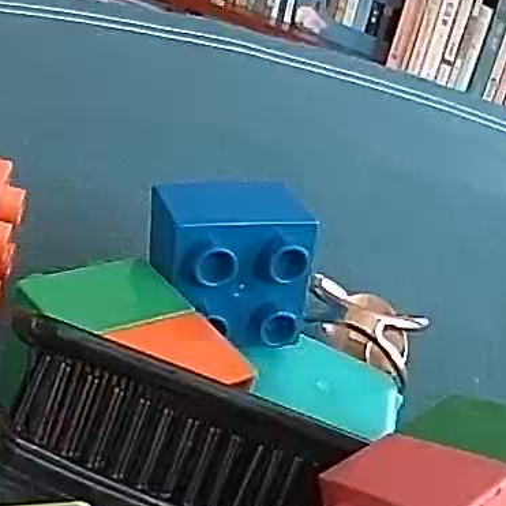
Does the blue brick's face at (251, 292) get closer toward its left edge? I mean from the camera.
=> Yep
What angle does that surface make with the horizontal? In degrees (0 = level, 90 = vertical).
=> 73 degrees
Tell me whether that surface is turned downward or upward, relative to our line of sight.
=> Downward
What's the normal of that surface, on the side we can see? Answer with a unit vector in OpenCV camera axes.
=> [0.41, 0.29, -0.87]
